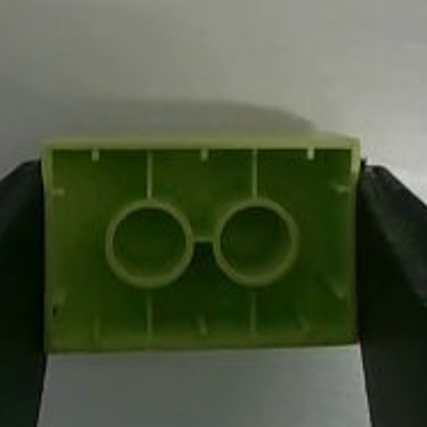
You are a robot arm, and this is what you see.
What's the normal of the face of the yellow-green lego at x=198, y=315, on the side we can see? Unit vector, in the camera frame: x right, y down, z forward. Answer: (0.07, 0.07, -0.99)
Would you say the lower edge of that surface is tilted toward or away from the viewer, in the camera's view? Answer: Away.
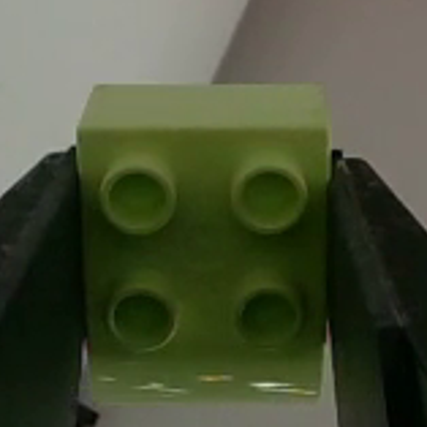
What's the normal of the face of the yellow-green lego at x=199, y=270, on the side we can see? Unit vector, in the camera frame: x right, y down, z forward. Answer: (-0.05, 0.44, -0.90)
